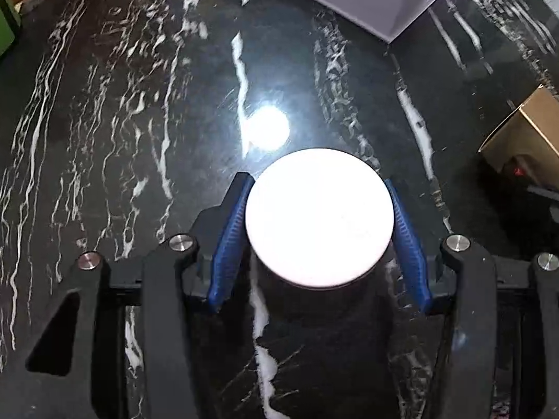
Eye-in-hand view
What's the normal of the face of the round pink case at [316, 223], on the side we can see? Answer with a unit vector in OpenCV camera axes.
[-0.08, -0.29, -0.95]

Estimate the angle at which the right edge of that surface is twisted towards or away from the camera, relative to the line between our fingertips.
0°

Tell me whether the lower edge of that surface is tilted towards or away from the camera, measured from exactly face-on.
Towards

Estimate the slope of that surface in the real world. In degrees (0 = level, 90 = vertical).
6°

